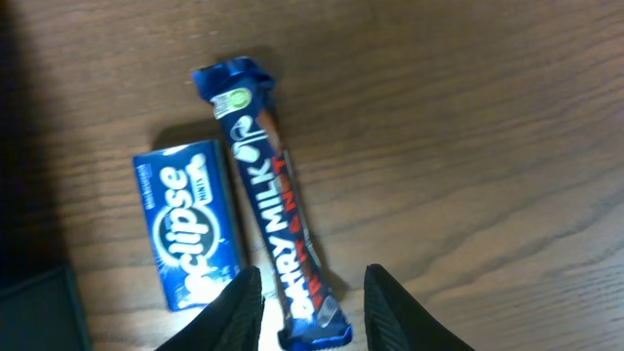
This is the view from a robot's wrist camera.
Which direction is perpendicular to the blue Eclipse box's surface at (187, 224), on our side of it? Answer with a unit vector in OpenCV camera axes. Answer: (0.05, 0.08, -1.00)
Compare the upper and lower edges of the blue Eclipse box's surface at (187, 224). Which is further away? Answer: lower
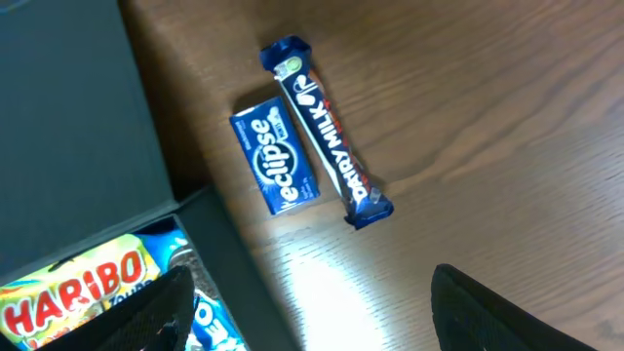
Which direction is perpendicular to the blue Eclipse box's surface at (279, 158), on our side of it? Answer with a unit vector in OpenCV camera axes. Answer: (0.08, 0.18, -0.98)
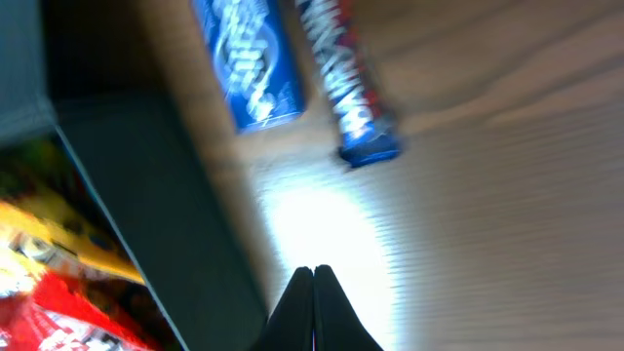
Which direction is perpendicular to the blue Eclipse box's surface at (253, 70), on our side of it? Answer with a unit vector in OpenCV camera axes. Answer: (-0.12, 0.39, -0.91)
